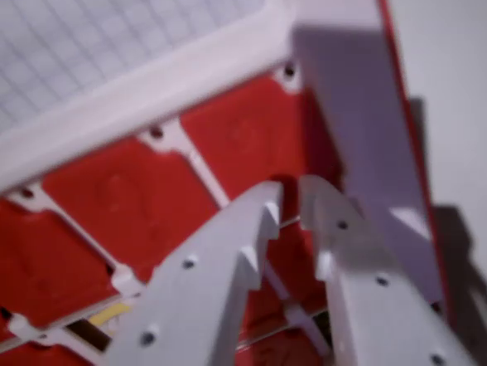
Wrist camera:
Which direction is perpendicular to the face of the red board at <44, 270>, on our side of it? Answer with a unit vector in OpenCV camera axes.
(0.13, 0.48, -0.87)
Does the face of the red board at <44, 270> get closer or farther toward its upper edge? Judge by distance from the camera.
Closer
